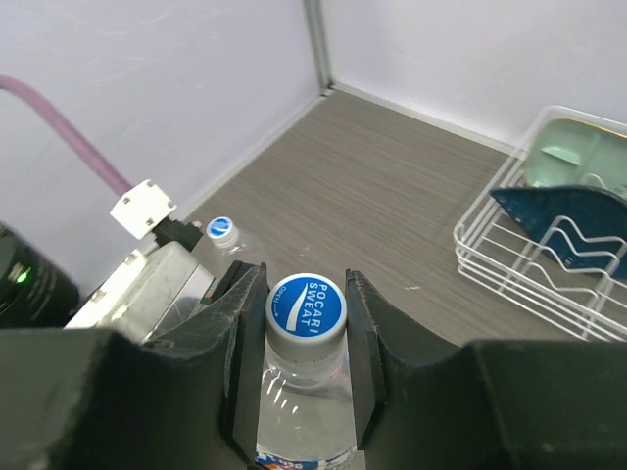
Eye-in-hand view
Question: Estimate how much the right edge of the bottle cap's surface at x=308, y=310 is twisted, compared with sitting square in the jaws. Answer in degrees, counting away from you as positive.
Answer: 7

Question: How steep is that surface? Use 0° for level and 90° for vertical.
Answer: 19°

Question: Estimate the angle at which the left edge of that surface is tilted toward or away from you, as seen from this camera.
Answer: toward me by 7°

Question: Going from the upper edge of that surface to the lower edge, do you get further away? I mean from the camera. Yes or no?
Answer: no

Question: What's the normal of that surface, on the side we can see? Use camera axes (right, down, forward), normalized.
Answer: [0.12, -0.65, -0.75]

